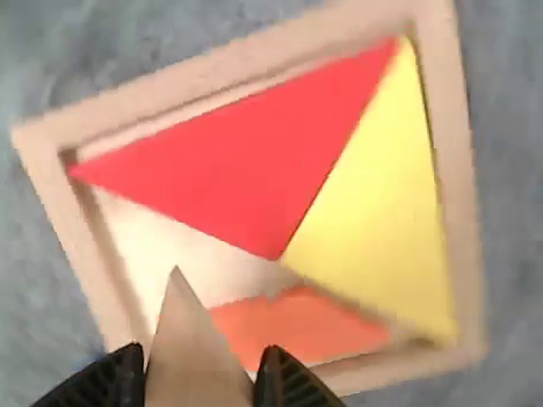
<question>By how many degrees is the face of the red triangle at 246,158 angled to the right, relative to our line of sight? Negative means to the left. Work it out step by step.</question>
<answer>Normal (right, down, forward): x=0.21, y=0.30, z=-0.93
Result: 10</answer>
